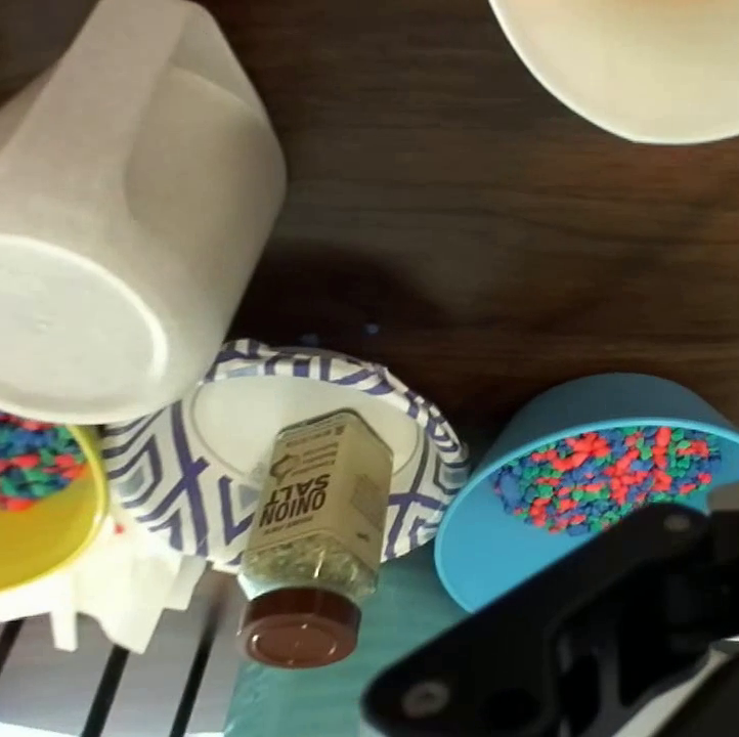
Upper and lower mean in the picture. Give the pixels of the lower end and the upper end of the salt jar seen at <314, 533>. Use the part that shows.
<293, 667> and <334, 408>

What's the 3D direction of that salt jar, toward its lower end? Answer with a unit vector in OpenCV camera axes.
[-0.10, 0.79, -0.61]

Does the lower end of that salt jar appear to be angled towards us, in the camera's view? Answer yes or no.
yes

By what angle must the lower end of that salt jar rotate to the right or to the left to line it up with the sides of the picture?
turn it 9 degrees right

